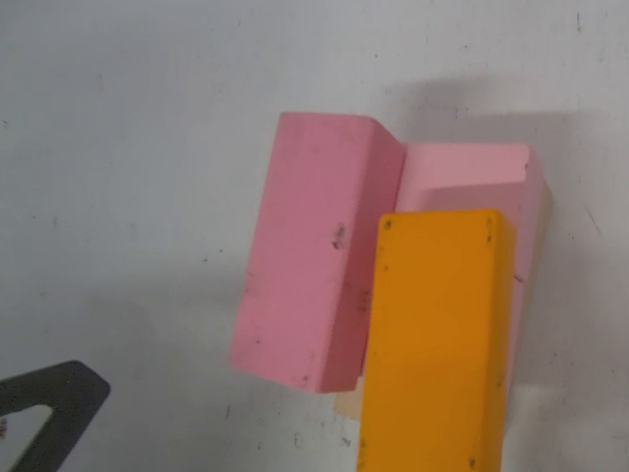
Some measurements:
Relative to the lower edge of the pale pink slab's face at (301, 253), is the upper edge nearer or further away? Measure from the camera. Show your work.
Normal (right, down, forward): x=-0.62, y=-0.24, z=-0.75
Result: further away
